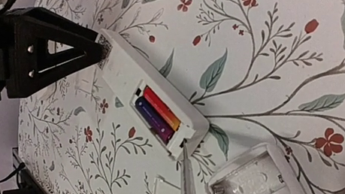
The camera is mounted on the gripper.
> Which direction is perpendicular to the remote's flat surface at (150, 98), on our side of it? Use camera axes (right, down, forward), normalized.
[-0.65, -0.07, -0.76]
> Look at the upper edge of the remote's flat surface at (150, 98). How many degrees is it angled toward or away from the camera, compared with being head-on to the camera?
5° away from the camera
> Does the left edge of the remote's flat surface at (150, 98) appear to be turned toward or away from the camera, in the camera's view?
away from the camera
